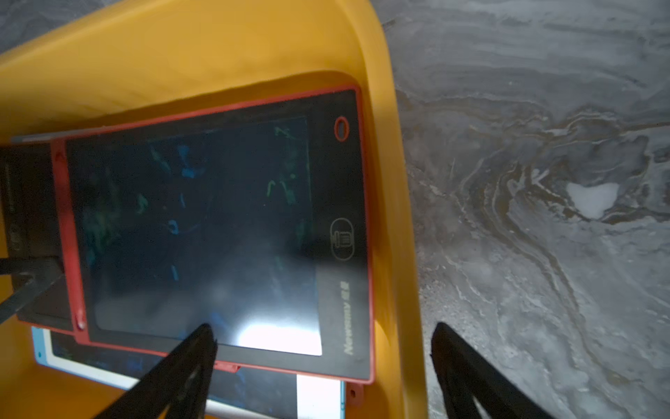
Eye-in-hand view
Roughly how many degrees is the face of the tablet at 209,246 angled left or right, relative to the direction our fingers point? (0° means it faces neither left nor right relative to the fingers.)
Left by 17 degrees.
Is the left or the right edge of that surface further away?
Left.
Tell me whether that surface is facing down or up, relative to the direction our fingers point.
Up.
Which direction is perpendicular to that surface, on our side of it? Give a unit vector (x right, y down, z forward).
[-0.23, 0.02, -0.97]
